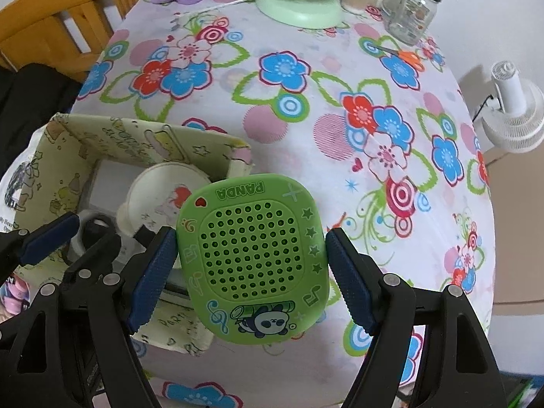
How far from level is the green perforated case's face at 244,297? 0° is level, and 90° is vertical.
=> 11 deg.
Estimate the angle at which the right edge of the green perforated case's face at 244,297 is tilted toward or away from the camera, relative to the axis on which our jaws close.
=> 1 deg toward.
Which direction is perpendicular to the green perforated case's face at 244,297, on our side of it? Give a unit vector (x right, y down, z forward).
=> (0.07, -0.04, -1.00)
